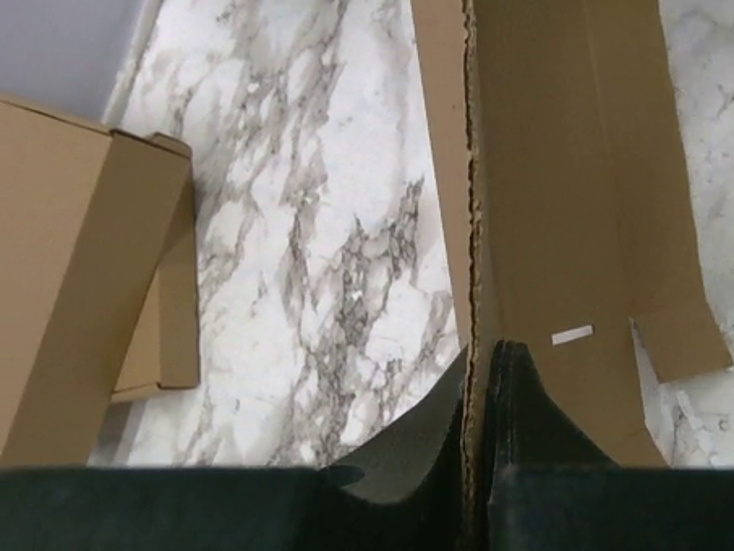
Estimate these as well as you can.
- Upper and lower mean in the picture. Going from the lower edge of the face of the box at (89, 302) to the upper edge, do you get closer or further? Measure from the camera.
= closer
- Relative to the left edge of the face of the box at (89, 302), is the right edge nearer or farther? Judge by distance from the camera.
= farther
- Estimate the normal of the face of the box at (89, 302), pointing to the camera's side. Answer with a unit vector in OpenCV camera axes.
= x=0.74, y=0.28, z=-0.61
